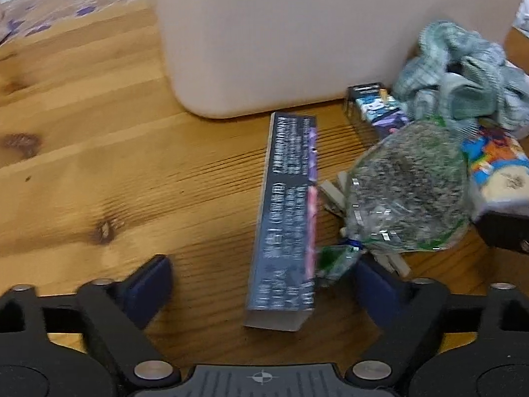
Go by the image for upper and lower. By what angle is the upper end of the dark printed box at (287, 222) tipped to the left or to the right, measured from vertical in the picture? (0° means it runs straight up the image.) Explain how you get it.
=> Ends: upper (293, 113); lower (279, 330)
Result: To the right by 4 deg.
